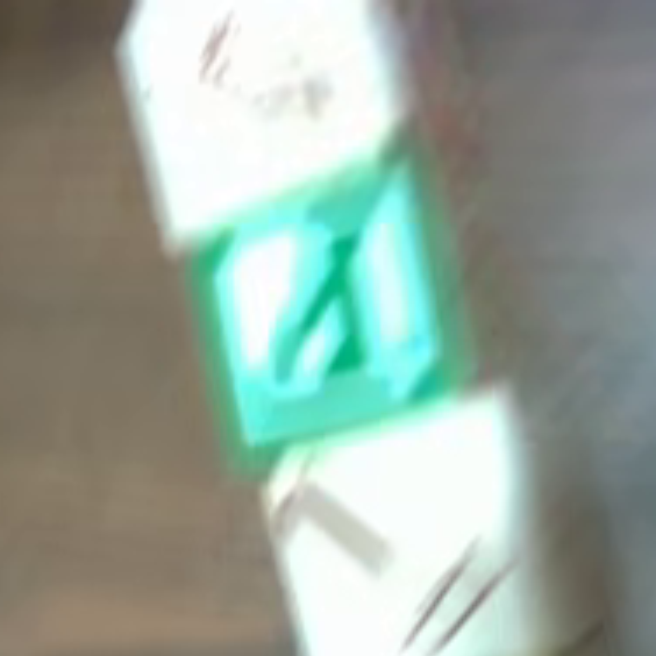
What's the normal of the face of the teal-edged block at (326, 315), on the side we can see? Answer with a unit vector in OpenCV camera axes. [-0.35, -0.10, -0.93]
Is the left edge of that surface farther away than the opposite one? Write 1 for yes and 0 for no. 1
